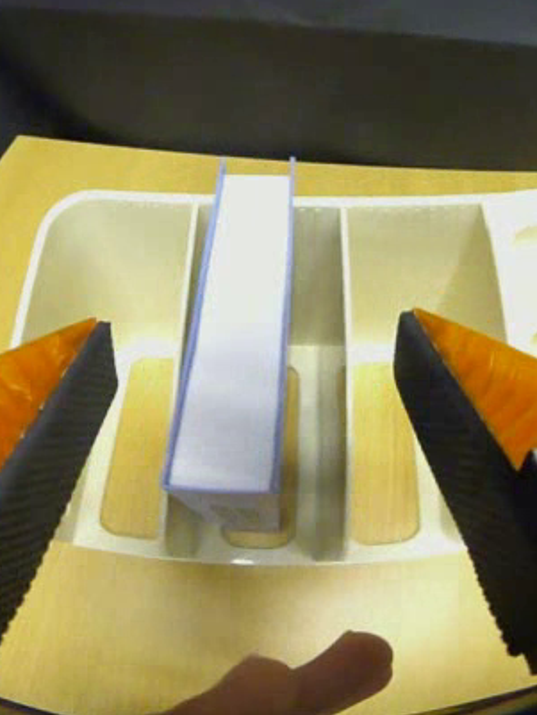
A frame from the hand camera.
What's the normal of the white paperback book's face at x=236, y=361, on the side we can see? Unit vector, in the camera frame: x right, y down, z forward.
[-0.01, -0.44, -0.90]
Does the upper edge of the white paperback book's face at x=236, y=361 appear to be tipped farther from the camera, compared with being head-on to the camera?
yes
